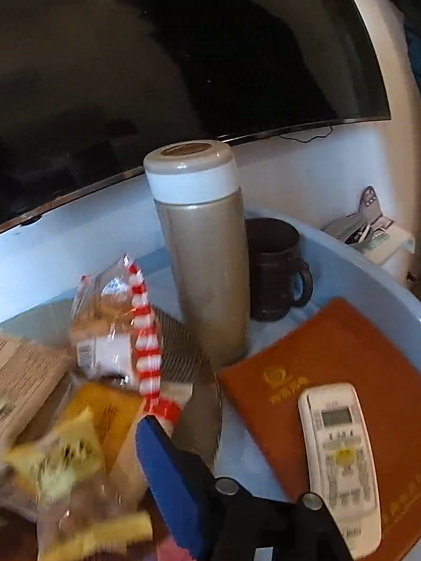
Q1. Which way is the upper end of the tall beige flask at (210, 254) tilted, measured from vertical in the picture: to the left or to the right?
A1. to the left

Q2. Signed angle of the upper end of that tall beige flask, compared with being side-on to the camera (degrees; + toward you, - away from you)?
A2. 33

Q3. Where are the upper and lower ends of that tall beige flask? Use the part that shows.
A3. (183, 142) and (222, 368)

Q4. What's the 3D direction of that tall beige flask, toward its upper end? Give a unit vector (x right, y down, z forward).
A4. [-0.11, -0.83, -0.55]

